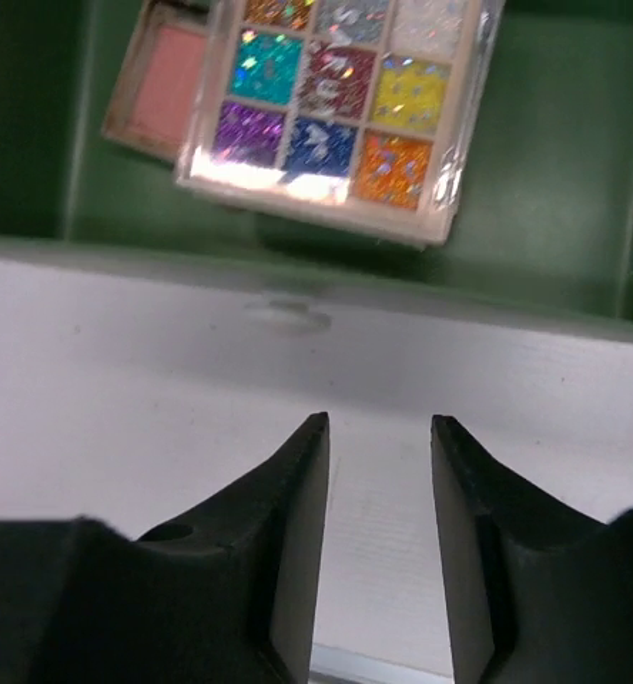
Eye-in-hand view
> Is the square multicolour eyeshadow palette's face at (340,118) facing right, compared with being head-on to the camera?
No.
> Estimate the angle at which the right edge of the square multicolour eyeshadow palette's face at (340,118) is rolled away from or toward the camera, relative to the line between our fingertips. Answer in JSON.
{"direction": "toward", "degrees": 7}
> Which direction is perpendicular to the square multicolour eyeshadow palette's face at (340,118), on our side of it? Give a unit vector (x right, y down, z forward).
[-0.23, 0.00, -0.97]
